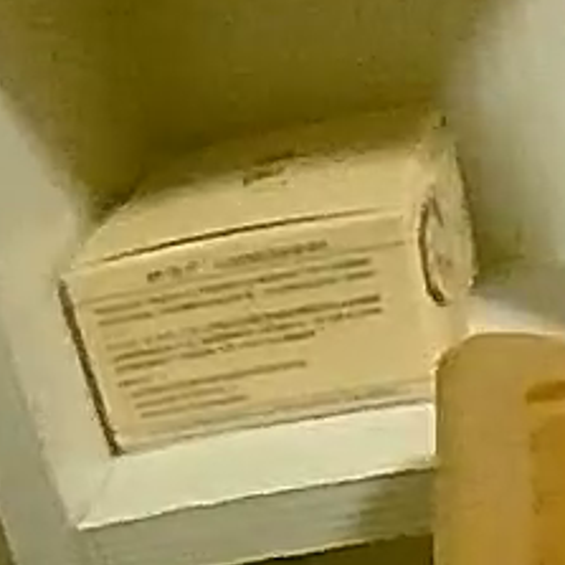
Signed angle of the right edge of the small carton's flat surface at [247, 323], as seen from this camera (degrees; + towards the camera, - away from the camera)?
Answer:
10
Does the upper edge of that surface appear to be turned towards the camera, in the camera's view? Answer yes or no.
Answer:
yes
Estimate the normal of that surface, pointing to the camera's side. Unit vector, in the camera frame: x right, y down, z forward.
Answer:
x=-0.16, y=0.25, z=-0.95
